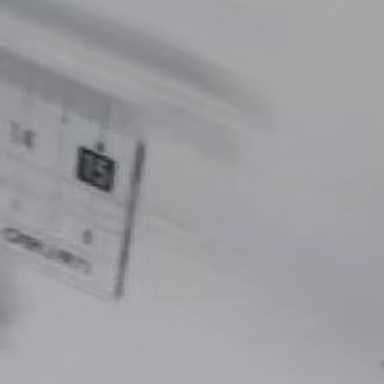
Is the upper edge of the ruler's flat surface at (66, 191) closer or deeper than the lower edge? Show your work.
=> Normal (right, down, forward): [-0.54, 0.38, -0.75]
Result: closer
